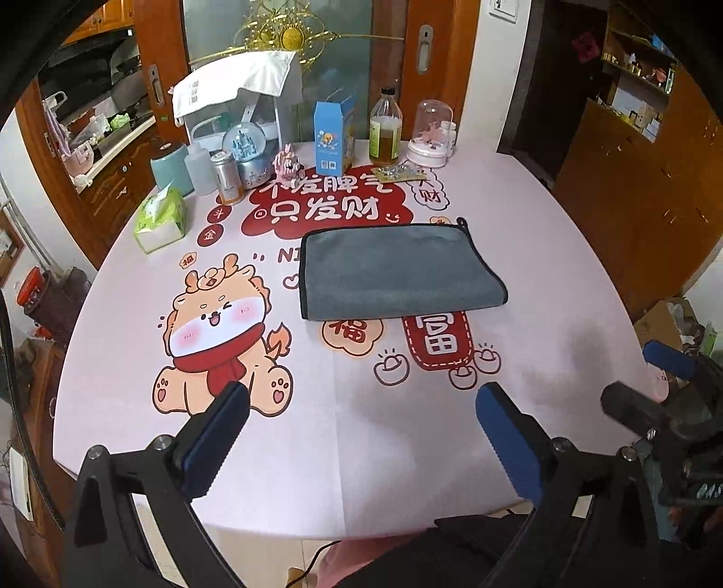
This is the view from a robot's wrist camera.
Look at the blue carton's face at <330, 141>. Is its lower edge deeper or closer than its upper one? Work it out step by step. Normal (right, down, forward): x=-0.24, y=0.77, z=-0.59
Result: Deeper
